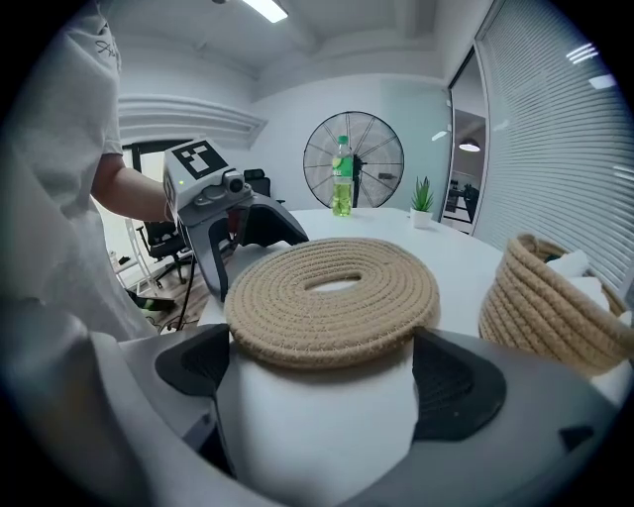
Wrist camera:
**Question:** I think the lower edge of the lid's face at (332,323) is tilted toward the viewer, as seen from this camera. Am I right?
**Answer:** yep

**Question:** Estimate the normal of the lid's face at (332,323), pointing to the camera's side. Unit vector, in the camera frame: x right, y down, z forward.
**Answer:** (-0.02, -0.88, -0.47)

